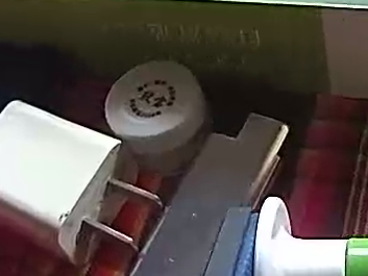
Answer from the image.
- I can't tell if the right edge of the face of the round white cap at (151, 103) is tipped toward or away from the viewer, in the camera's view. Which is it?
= Toward.
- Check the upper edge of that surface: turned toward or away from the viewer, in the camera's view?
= Away.
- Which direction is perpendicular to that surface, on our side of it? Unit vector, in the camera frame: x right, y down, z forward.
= [-0.26, -0.58, -0.77]
